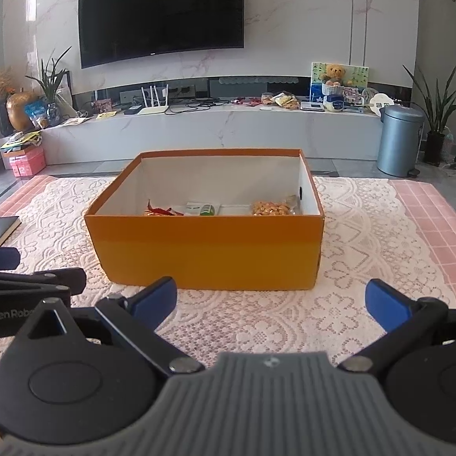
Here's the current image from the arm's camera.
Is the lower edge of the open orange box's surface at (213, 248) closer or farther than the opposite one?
Farther.
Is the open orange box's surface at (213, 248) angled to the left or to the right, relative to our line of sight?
To the left.
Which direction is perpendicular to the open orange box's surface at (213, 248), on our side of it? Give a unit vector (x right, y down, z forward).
x=-0.10, y=0.58, z=-0.81
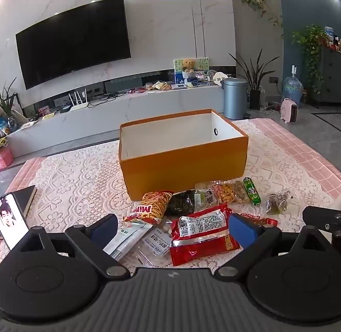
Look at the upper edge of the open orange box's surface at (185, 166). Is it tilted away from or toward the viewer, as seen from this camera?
Toward the viewer.
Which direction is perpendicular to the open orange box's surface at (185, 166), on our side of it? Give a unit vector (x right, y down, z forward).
x=0.22, y=0.54, z=-0.81
